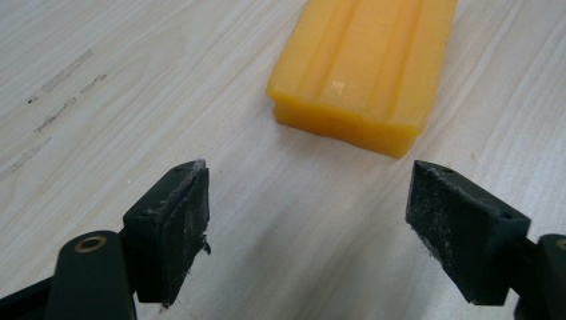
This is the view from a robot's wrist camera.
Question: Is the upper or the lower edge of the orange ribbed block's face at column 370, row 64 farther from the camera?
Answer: upper

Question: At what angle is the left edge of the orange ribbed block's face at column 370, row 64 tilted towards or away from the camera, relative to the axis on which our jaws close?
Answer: 5° away

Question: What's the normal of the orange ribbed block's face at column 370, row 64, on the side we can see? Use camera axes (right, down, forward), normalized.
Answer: x=-0.09, y=-0.35, z=-0.93

